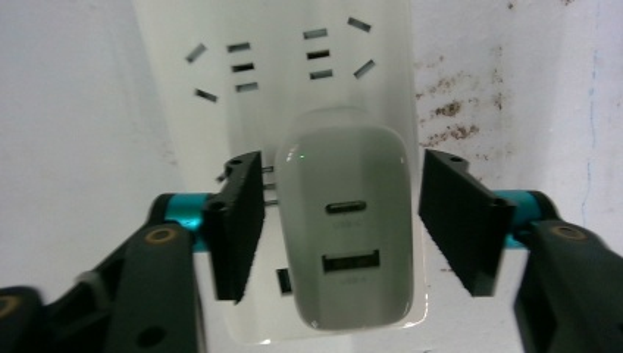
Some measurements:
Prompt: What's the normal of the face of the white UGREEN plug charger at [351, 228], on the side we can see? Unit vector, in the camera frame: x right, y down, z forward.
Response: [-0.03, 0.22, -0.98]

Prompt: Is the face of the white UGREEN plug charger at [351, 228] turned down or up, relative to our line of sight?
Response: Down

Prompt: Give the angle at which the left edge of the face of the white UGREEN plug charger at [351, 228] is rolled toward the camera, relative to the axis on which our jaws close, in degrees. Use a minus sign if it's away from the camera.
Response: -2

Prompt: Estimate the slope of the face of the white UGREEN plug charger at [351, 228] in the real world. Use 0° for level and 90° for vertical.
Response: 4 degrees

